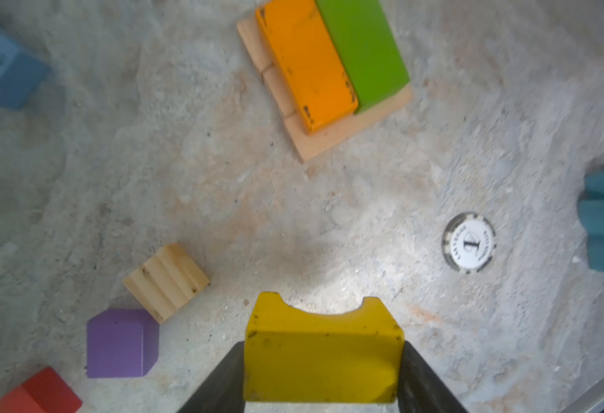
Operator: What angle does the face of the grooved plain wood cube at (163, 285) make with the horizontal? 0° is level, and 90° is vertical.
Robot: 0°
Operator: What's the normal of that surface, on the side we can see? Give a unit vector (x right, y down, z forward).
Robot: (0.06, 0.03, -1.00)
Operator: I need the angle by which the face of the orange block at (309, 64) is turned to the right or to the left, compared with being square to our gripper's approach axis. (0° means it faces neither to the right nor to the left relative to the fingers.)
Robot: 7° right
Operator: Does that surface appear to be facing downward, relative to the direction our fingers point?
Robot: no
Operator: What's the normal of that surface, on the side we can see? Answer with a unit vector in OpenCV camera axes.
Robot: (0.05, 0.04, -1.00)
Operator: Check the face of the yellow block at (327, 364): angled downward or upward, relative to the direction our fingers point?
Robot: up
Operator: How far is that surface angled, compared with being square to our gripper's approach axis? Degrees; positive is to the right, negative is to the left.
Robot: 2
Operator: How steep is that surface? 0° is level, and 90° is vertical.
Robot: 5°
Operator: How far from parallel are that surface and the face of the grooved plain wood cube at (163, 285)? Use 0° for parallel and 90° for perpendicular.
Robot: 5°
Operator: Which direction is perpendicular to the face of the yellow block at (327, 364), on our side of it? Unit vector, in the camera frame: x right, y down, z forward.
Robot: (-0.03, 0.04, -1.00)
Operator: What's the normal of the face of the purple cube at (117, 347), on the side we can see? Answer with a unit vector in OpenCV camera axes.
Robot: (0.06, 0.04, -1.00)
